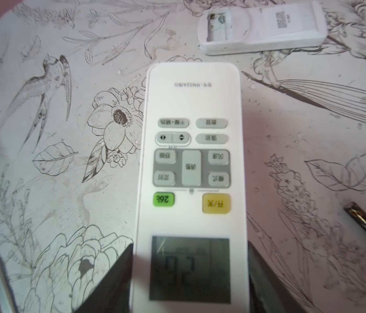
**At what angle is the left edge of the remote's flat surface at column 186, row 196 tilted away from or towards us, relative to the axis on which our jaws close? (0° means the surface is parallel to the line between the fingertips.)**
3 degrees away from us

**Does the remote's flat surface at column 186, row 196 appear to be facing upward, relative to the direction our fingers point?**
yes

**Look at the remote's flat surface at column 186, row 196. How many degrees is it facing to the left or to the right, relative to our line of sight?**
3 degrees to the left

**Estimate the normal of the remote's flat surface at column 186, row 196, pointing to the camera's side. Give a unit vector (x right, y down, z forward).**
[-0.07, -0.23, -0.97]

